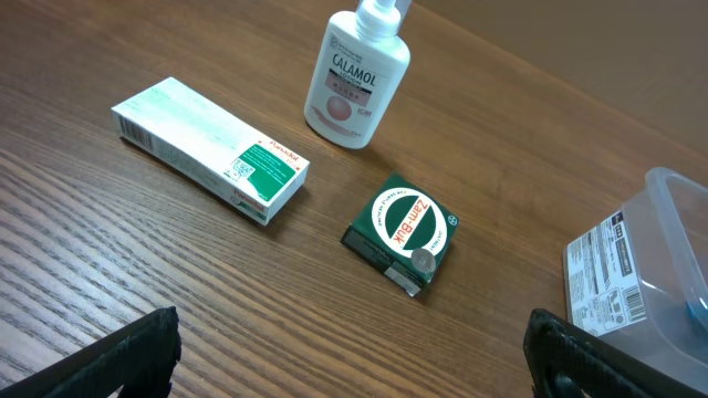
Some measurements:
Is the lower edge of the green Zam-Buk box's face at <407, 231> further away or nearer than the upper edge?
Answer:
nearer
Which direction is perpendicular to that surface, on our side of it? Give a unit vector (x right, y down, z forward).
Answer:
x=0.27, y=-0.53, z=-0.80
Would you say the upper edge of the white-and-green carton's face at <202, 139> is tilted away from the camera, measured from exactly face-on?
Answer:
yes
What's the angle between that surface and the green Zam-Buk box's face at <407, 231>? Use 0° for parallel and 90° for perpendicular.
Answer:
4 degrees
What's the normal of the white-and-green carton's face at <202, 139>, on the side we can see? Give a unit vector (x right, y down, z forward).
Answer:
x=0.27, y=-0.59, z=-0.76
